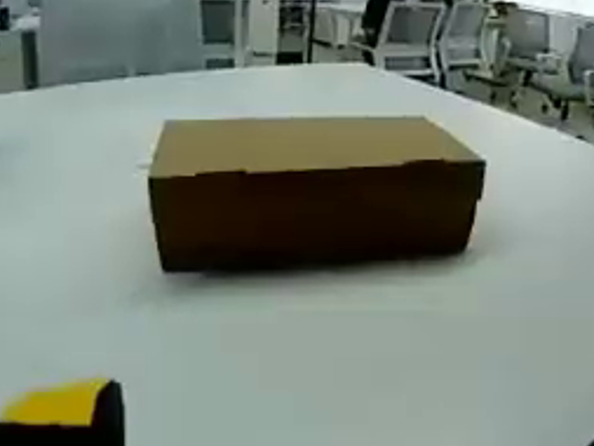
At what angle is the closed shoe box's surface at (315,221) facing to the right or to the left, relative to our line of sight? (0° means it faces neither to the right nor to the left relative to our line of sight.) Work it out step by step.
Normal (right, down, forward): (0.15, 0.48, -0.87)
Result: To the right by 12 deg
